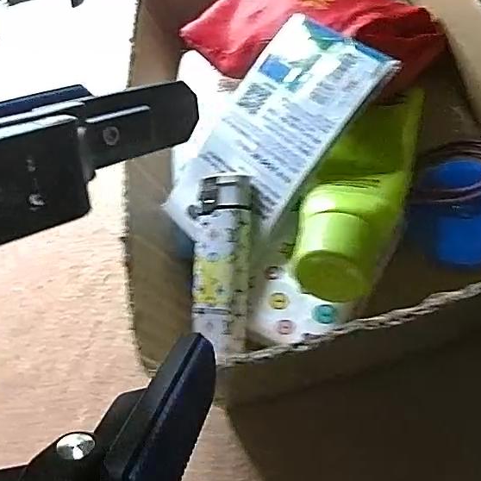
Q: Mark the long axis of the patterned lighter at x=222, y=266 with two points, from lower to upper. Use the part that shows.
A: x=218, y=358 and x=228, y=173
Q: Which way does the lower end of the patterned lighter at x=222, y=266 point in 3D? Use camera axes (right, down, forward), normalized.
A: x=-0.06, y=0.99, z=-0.14
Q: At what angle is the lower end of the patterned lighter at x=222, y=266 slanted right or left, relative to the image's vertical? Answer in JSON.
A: {"direction": "left", "degrees": 3}
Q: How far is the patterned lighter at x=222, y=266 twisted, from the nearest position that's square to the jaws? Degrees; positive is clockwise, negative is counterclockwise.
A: 1
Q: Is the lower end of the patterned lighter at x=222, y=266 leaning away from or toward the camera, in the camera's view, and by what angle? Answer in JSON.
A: {"direction": "toward", "degrees": 5}
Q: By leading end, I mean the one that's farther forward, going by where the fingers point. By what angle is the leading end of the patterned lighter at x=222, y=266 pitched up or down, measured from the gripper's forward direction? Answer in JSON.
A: {"direction": "up", "degrees": 63}
